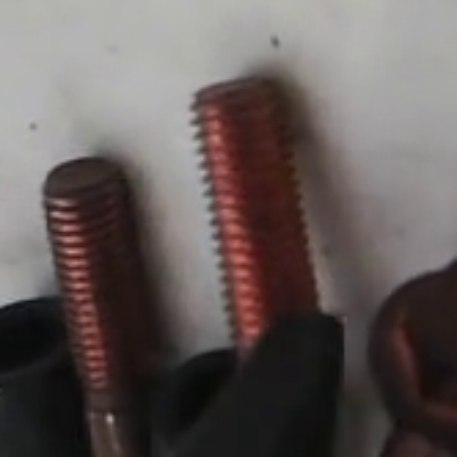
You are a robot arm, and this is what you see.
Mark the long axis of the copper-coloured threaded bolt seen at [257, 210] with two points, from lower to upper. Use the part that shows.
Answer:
[281, 344] and [235, 80]
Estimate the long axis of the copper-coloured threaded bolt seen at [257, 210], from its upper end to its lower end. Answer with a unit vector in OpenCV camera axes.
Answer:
[0.18, 0.95, 0.25]
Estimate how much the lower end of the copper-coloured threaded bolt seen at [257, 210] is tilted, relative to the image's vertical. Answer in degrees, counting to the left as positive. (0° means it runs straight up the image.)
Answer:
-10
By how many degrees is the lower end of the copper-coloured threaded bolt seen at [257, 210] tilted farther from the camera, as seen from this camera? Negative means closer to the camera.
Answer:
14
